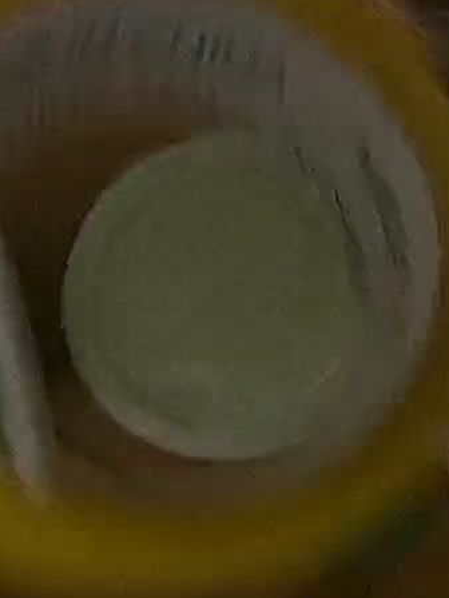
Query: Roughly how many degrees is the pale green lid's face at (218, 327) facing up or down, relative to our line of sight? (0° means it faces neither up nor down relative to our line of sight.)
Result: Down by 10 degrees.
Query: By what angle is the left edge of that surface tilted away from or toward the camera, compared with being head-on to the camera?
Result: Toward the camera by 3 degrees.
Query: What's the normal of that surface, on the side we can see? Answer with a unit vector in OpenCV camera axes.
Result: [0.06, 0.13, -0.99]
